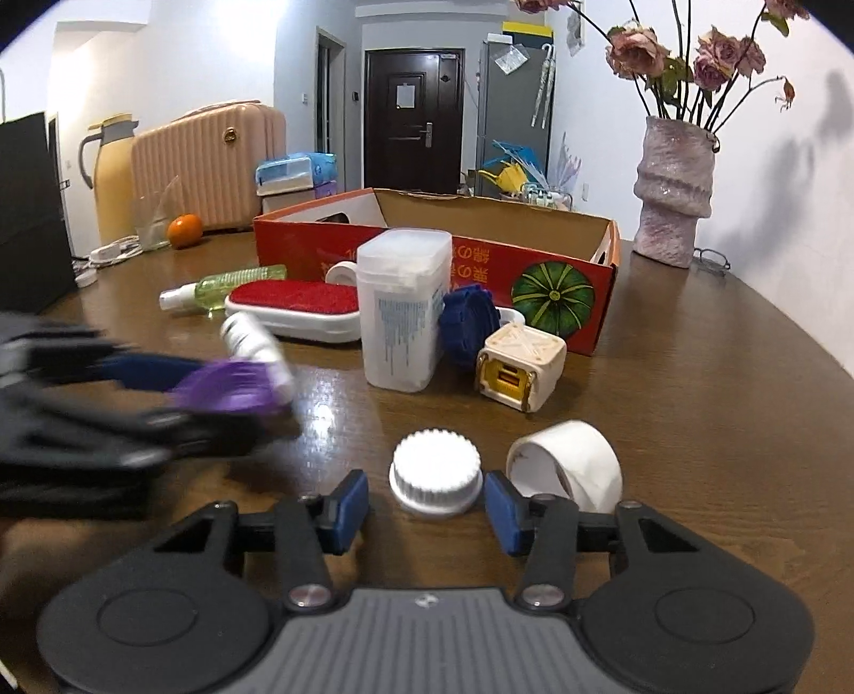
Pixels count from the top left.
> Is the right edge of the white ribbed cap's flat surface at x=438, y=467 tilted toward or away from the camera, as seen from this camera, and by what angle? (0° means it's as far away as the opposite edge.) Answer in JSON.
{"direction": "away", "degrees": 3}
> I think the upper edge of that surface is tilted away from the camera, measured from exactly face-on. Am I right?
yes
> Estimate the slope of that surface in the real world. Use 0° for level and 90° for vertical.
0 deg
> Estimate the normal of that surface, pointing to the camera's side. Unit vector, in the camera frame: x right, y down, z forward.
[0.02, -0.86, -0.50]
